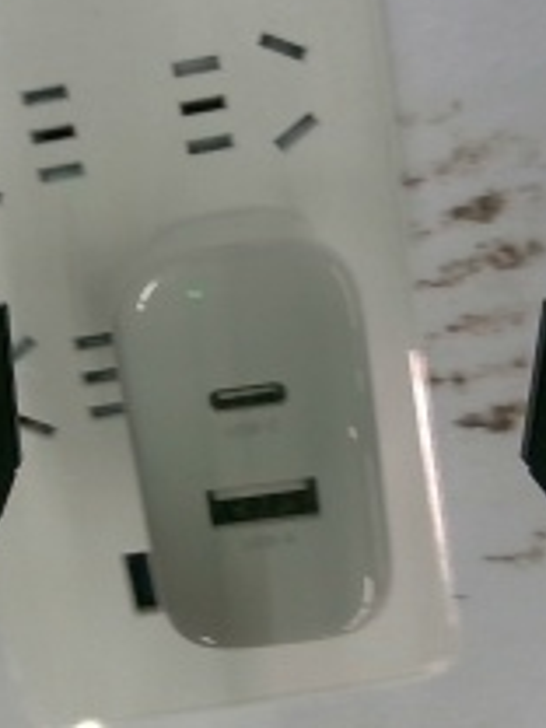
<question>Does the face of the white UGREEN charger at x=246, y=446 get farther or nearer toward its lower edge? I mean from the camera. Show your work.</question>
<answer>Normal (right, down, forward): [0.07, 0.26, -0.96]
Result: farther</answer>
